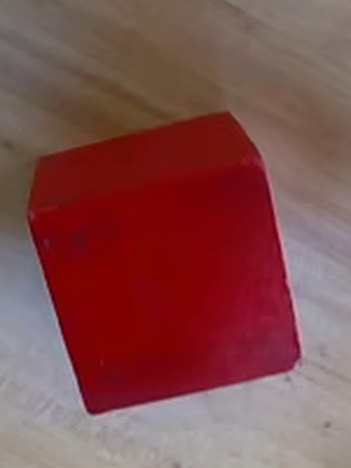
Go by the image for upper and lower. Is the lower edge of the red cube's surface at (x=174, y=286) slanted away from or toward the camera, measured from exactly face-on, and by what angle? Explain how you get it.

Normal (right, down, forward): x=0.06, y=0.29, z=-0.96
Result: 20 degrees away from the camera

